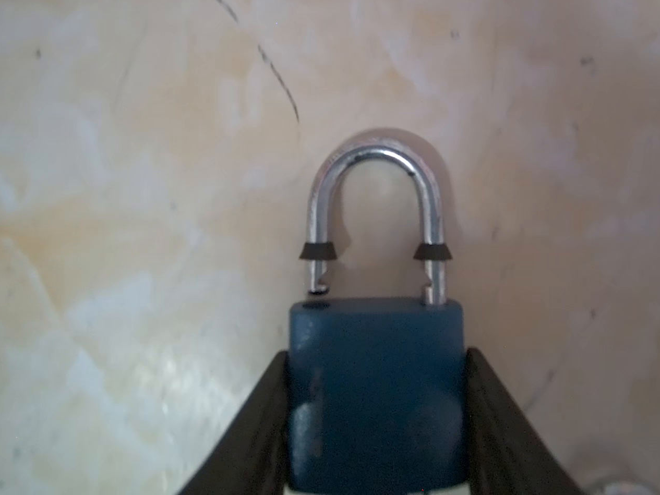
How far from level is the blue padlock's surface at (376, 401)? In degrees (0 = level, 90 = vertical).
5°

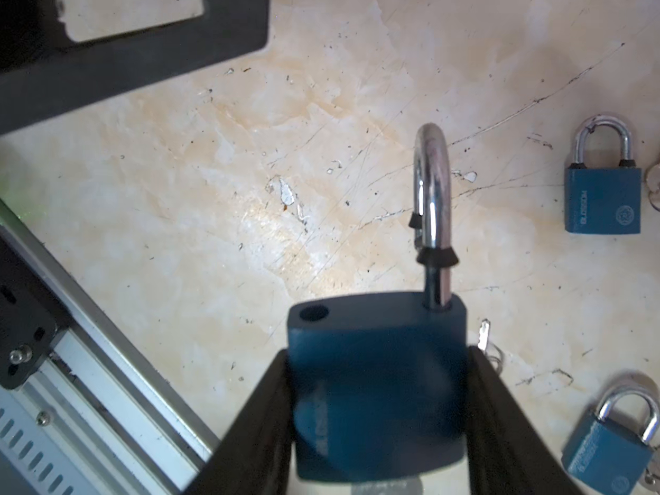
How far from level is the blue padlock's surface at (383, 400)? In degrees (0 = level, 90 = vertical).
12°

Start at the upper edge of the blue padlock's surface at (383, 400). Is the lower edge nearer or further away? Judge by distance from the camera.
further away

